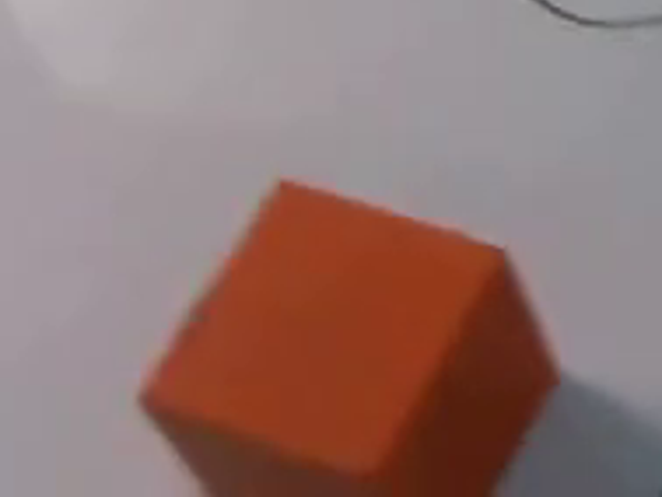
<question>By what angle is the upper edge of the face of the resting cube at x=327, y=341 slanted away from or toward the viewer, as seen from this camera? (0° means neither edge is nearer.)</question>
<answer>29° away from the viewer.</answer>
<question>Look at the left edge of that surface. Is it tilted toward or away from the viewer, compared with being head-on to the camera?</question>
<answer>Away from the viewer.</answer>
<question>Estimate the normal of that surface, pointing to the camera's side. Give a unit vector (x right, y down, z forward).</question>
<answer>x=-0.27, y=-0.50, z=-0.82</answer>
